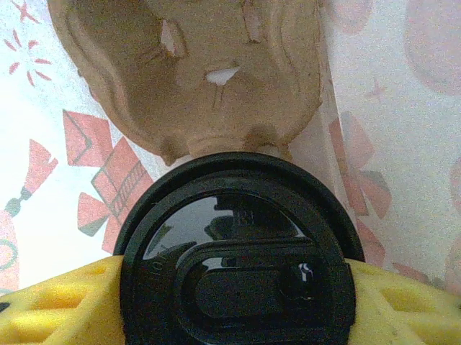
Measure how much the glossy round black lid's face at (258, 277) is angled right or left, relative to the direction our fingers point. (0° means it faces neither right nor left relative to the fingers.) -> 10° left
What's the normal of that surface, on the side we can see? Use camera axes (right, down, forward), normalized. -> [-0.14, -0.16, -0.98]
